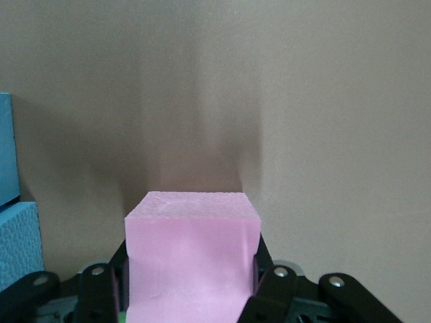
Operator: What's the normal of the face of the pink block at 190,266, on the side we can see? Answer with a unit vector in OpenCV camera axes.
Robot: [0.05, 0.15, -0.99]
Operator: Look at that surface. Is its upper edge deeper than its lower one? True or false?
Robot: false
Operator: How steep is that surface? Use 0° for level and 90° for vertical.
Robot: 4°
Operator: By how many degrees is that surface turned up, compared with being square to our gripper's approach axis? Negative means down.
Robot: 0
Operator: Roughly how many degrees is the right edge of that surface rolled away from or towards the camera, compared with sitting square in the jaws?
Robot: 3° away
